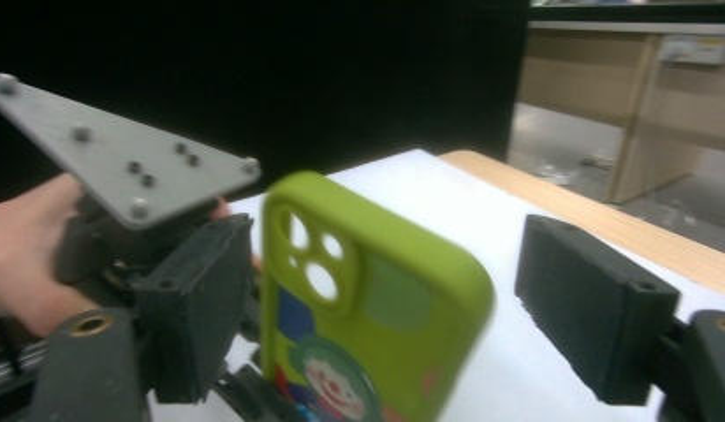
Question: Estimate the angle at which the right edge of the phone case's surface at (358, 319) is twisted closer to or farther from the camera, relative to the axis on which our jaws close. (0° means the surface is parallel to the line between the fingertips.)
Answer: 34° closer to the camera

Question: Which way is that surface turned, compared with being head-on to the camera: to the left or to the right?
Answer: to the left

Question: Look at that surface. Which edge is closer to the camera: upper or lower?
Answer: the upper edge

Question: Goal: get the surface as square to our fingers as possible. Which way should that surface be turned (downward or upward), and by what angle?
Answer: turn it 12° upward

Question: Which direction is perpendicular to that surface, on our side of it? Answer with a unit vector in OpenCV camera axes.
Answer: (-0.54, 0.40, -0.74)

